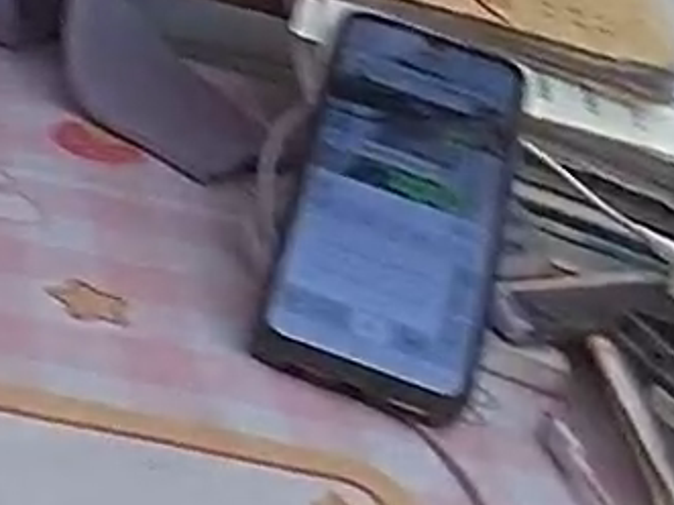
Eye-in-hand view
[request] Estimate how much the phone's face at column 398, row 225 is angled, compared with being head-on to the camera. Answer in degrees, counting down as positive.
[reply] -37
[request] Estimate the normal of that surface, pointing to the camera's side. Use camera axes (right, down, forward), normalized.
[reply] (0.19, -0.57, -0.80)
